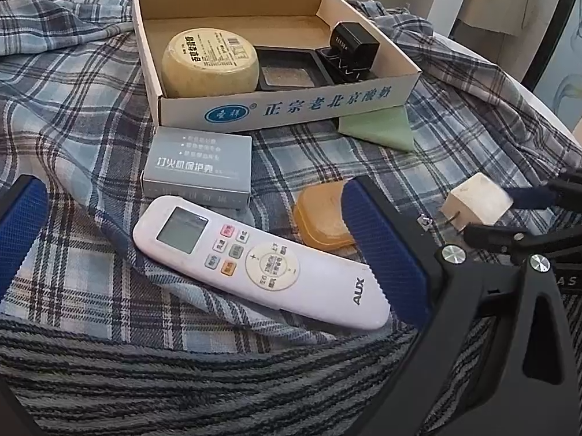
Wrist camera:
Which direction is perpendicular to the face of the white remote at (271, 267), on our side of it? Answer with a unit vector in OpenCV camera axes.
(0.29, -0.55, -0.78)
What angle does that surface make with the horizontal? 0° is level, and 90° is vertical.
2 degrees
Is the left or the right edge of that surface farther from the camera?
right
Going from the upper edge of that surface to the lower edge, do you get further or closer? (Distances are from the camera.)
closer
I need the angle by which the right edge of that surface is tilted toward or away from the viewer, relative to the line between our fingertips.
6 degrees away
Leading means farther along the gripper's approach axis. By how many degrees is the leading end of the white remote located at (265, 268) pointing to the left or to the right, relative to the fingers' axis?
67 degrees left
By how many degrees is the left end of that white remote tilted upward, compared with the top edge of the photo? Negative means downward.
20
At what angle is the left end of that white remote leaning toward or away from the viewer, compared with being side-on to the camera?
6 degrees toward
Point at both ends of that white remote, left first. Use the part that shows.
(141, 214) and (393, 306)
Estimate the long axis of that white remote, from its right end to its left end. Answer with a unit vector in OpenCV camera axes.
(-0.93, -0.36, -0.10)
